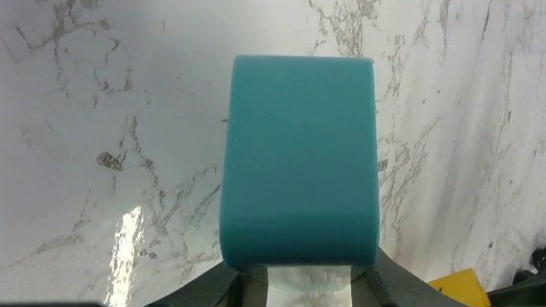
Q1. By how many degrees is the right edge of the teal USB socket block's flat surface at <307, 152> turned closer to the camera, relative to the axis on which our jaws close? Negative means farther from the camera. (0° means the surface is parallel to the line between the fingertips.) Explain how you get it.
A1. Normal (right, down, forward): x=-0.08, y=-0.38, z=-0.92
Line between the fingertips: x=0.99, y=-0.01, z=-0.11
Result: -1

